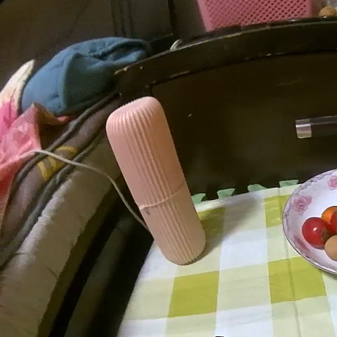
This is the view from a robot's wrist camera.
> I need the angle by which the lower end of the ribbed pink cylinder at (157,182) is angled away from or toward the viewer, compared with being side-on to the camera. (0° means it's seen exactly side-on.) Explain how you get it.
Ends: lower (189,262); upper (132,101)
Axis, upper to lower (right, down, forward): x=0.32, y=0.87, z=0.38
Result: away from the viewer by 26°
